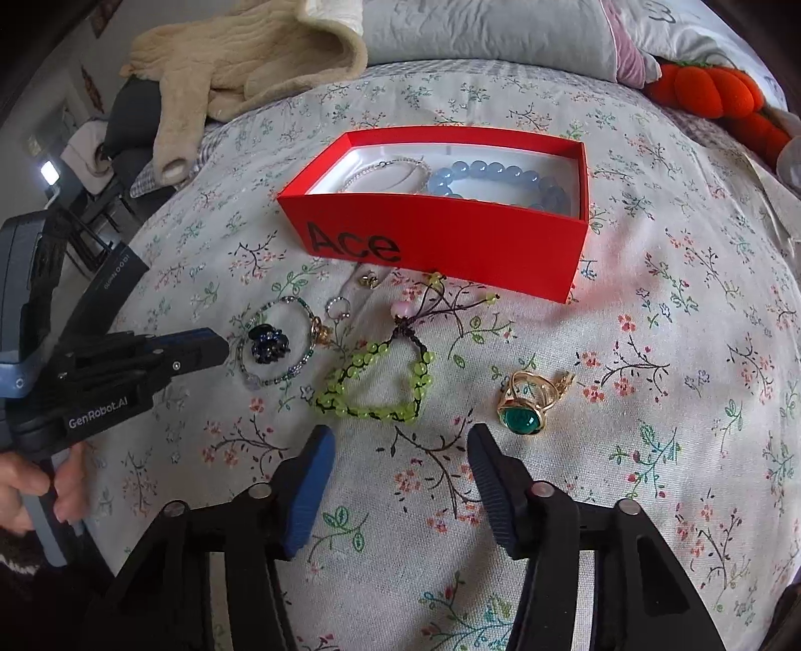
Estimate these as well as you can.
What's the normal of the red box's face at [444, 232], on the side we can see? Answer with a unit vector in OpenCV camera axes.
x=-0.40, y=0.82, z=-0.42

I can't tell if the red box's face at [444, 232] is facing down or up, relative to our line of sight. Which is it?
down

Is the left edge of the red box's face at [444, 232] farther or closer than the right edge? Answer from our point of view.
farther

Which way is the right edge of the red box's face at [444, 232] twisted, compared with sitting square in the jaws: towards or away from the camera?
towards the camera

